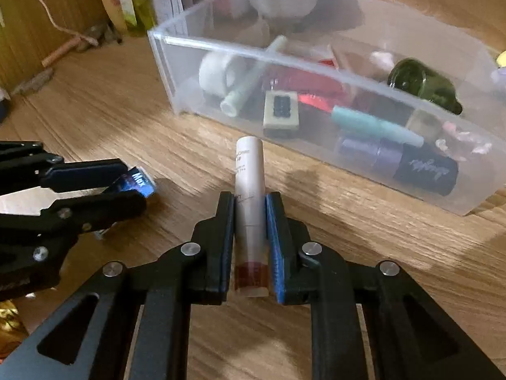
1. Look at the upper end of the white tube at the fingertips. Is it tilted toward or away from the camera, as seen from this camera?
away from the camera
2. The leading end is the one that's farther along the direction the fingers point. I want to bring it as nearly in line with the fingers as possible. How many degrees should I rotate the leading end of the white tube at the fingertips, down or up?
turn it 36 degrees down
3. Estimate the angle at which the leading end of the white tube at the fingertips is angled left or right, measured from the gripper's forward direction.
1 degree right
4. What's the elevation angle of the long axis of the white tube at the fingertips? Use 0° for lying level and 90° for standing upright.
2 degrees
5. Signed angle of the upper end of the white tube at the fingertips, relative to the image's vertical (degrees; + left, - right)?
0
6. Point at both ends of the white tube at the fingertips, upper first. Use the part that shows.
(251, 136) and (250, 296)
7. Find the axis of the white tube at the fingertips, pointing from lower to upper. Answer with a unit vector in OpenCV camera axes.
(0.00, -0.89, 0.46)
